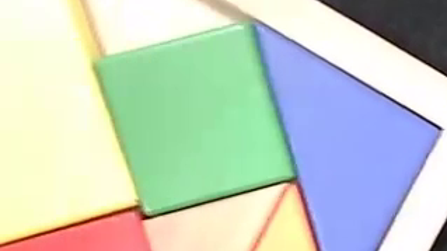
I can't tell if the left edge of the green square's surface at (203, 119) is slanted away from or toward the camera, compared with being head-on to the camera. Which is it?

Away.

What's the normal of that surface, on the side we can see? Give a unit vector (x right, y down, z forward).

x=-0.29, y=-0.12, z=-0.95

